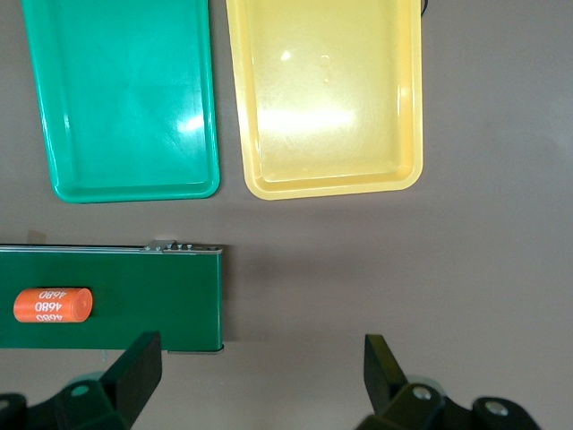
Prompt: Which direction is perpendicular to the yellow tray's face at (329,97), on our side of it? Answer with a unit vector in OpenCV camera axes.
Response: [0.00, 0.18, -0.98]

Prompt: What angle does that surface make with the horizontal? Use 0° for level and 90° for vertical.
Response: 0 degrees

